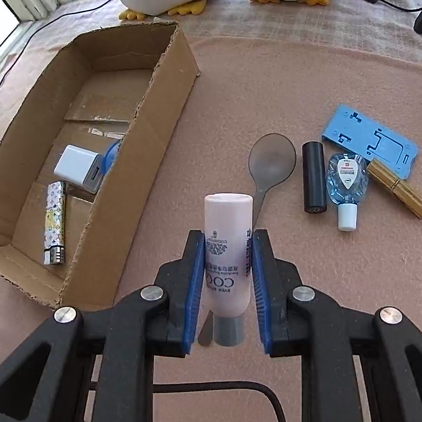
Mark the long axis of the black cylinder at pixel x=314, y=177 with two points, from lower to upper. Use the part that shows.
x=316, y=213 and x=310, y=141
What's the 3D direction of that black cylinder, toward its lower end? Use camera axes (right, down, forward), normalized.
x=-0.06, y=0.96, z=-0.28
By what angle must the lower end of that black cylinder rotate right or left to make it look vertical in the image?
turn it 5 degrees left
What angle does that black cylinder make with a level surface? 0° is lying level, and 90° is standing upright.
2 degrees
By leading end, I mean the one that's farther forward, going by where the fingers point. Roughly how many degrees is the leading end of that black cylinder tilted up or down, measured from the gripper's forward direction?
50 degrees up
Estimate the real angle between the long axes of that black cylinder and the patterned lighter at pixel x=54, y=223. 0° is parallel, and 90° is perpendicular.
12 degrees
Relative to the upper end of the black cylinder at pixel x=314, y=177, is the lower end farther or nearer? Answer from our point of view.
nearer
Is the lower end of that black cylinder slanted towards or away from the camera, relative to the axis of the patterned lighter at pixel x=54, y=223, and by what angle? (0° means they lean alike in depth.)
2 degrees towards
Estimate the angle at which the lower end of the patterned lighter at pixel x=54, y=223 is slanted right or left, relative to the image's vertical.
3 degrees left
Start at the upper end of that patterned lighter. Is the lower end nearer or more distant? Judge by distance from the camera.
nearer
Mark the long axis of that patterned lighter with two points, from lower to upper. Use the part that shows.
x=53, y=266 and x=57, y=180
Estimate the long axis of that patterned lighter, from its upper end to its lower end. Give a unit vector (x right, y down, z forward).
x=0.14, y=0.94, z=-0.32
